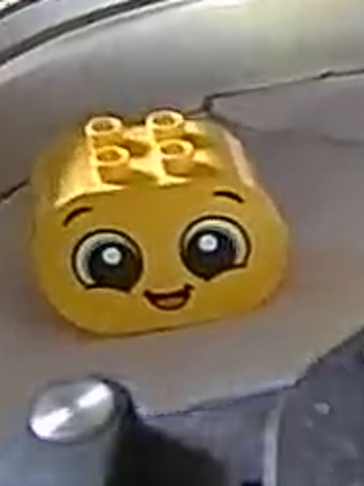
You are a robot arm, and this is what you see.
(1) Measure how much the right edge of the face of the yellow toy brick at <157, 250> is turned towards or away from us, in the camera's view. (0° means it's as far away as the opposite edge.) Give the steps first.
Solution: Normal (right, down, forward): [0.17, 0.46, -0.87]
Result: Away by 10°
